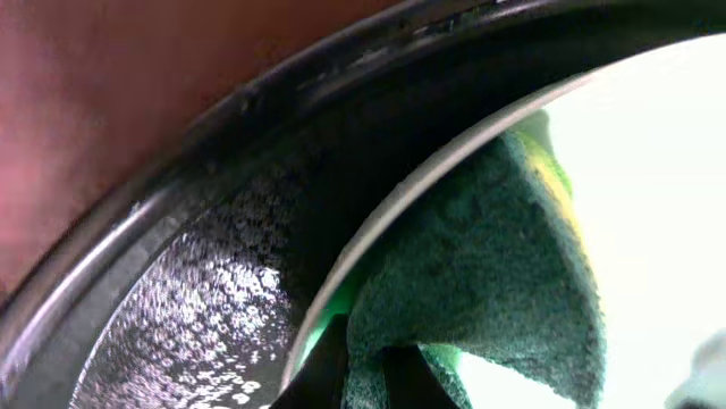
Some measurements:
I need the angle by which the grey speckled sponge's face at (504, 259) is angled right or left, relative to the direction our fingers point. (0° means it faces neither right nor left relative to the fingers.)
9° right
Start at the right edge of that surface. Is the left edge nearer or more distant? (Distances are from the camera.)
nearer
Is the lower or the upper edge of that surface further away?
the lower edge
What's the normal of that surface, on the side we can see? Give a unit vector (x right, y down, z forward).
x=0.14, y=0.16, z=-0.98
